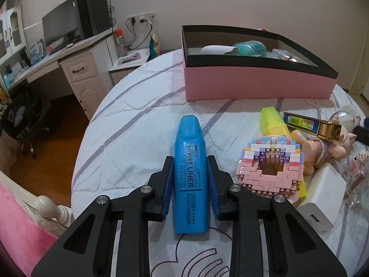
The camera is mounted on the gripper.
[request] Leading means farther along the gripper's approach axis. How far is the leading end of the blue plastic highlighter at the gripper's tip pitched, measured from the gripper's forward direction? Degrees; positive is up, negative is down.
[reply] 36
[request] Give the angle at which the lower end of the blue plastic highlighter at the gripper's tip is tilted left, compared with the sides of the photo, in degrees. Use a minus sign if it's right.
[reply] -1
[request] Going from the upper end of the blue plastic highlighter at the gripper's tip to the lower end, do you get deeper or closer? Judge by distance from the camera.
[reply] closer
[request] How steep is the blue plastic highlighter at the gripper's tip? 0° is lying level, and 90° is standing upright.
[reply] 6°
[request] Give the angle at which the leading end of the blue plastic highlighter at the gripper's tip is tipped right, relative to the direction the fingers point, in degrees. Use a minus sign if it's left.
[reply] -1
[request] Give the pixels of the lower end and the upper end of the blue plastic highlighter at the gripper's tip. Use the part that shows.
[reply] (x=192, y=234) and (x=189, y=115)
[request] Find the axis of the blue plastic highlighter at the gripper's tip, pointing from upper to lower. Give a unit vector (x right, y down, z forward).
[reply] (0.00, 0.84, -0.54)
